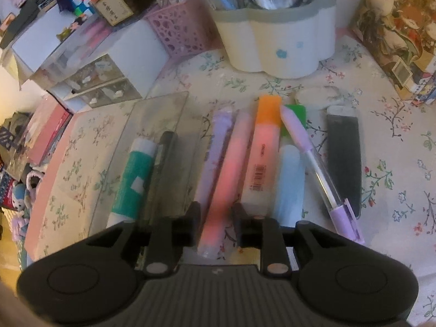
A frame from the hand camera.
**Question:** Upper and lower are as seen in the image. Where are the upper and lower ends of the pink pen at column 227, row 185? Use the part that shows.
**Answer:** column 246, row 111 and column 206, row 257

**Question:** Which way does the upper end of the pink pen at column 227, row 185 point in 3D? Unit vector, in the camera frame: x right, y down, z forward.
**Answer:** [0.26, -0.89, 0.37]

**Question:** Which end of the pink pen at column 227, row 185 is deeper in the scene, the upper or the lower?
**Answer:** Upper.

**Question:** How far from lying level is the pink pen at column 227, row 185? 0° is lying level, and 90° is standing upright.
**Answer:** 0 degrees.

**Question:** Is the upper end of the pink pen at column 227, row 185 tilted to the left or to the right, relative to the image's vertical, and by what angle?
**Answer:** Right by 15 degrees.

